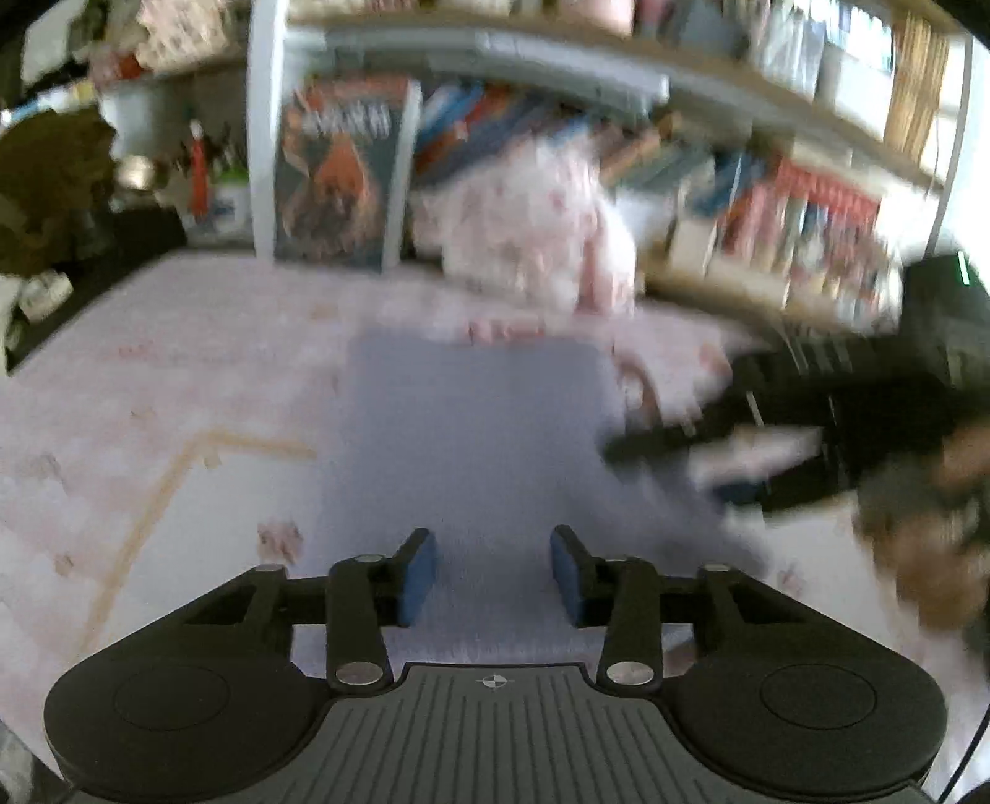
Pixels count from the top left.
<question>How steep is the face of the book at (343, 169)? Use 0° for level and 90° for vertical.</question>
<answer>76°.</answer>
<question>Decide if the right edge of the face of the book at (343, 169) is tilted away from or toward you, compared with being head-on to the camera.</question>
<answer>Toward me.</answer>
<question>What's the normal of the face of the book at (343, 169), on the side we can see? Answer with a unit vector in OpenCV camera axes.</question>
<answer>x=-0.26, y=0.35, z=-0.90</answer>
